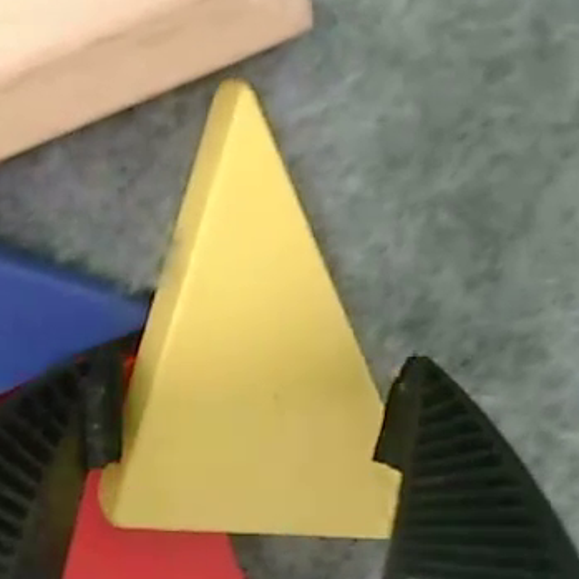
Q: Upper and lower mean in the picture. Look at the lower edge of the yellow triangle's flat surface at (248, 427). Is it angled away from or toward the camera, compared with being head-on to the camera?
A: away from the camera
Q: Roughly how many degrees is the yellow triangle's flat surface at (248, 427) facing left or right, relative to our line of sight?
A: right by 23°
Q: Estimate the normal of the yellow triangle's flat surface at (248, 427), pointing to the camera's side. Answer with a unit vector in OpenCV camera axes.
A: [0.38, 0.37, -0.85]
